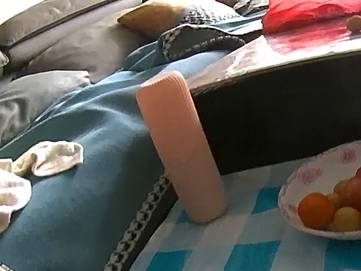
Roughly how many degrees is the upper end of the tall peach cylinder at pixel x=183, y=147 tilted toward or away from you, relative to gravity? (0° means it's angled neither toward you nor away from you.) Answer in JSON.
{"direction": "toward", "degrees": 1}
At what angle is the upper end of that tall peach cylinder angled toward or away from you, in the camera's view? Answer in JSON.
{"direction": "toward", "degrees": 18}
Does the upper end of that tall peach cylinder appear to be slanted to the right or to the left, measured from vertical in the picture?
left
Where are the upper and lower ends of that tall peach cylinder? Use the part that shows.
x=158, y=75 and x=212, y=220
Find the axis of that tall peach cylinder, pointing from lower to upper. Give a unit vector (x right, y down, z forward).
(-0.36, -0.89, -0.27)
